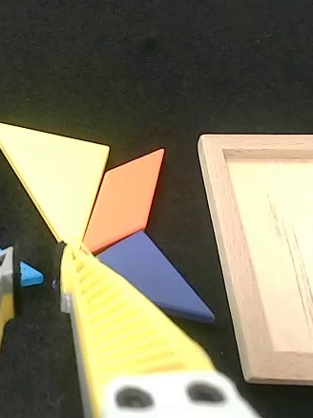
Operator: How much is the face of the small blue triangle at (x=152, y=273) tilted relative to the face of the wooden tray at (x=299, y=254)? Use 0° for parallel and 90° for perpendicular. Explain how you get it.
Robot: Normal (right, down, forward): (0.23, -0.53, -0.82)
Other normal: (0.19, -0.51, -0.84)
Result: 3°.
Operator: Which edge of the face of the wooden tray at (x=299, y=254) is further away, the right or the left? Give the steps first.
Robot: Normal (right, down, forward): (0.19, -0.51, -0.84)
Result: The right edge.
